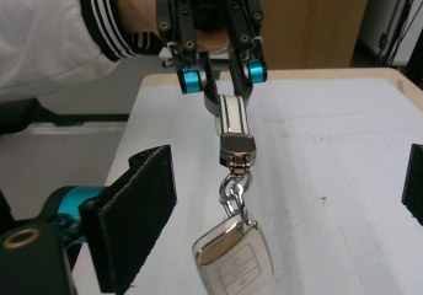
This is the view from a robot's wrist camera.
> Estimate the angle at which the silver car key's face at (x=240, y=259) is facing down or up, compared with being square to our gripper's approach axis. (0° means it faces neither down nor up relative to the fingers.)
down by 2 deg
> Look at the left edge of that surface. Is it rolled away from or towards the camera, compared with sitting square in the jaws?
towards
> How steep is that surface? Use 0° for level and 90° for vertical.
70 deg
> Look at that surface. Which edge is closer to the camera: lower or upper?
upper
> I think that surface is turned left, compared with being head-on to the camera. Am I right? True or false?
false
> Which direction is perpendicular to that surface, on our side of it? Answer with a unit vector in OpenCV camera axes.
(0.27, 0.31, -0.91)
